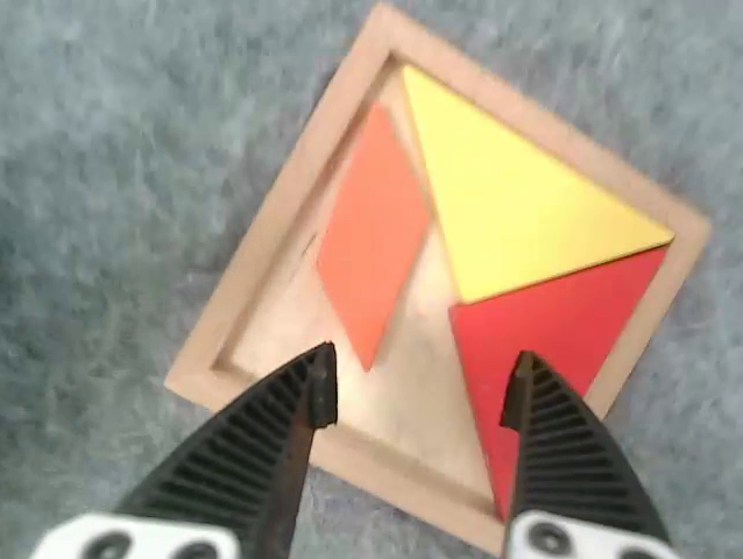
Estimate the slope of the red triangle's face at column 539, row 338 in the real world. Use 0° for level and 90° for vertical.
1 deg

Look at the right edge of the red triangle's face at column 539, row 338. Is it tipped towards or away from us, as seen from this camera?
Away

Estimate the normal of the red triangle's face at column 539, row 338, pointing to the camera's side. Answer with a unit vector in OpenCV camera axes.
x=0.12, y=0.05, z=-0.99

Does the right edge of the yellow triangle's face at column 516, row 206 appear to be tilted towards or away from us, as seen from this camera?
Away

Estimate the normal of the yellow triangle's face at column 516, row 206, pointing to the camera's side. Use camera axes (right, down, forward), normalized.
x=0.12, y=0.03, z=-0.99

